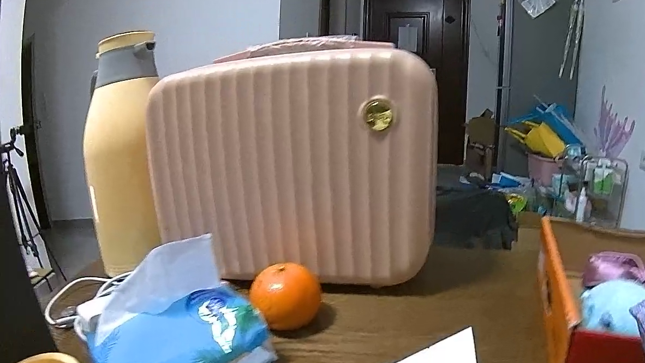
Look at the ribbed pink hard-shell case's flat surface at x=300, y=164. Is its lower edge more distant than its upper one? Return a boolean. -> True
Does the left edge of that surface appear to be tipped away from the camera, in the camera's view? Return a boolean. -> True
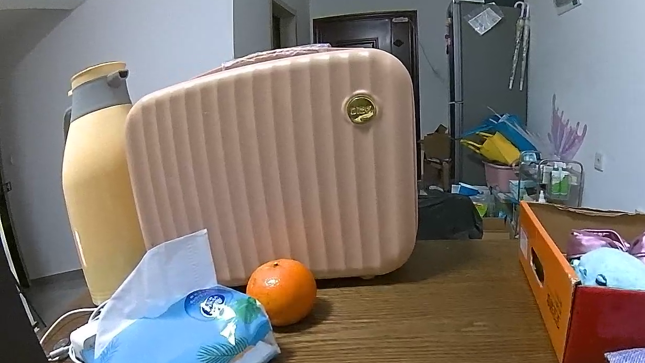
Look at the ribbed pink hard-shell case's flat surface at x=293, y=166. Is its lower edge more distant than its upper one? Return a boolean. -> True
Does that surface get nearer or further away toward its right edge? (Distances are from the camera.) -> Nearer.
